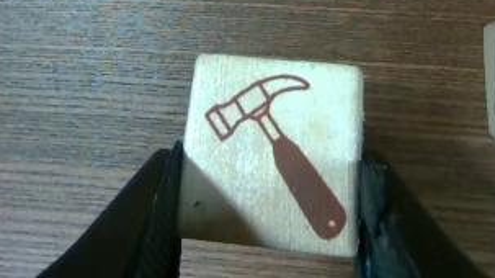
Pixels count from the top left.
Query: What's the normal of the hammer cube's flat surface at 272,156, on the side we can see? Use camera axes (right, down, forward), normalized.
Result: [-0.10, -0.09, -0.99]
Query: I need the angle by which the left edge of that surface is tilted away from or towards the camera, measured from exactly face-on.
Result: 3 degrees away from the camera
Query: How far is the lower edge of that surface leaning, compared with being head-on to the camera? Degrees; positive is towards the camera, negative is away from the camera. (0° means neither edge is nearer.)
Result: 3
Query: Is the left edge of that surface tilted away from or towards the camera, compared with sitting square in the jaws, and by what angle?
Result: 3 degrees away from the camera
